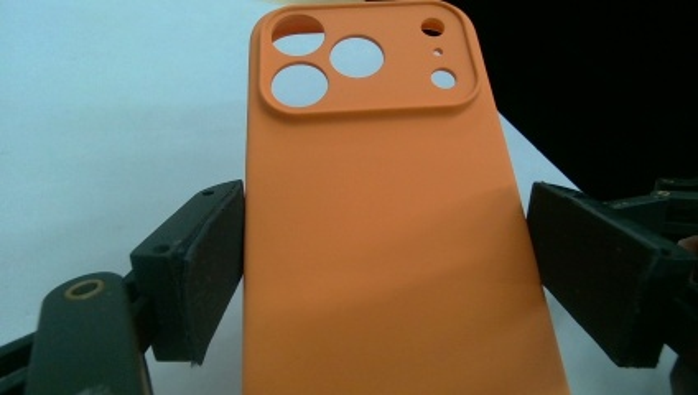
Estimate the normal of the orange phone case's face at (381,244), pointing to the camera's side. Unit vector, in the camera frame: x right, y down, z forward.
(0.02, -0.23, -0.97)
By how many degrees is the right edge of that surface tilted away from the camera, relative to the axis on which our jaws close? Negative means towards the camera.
1
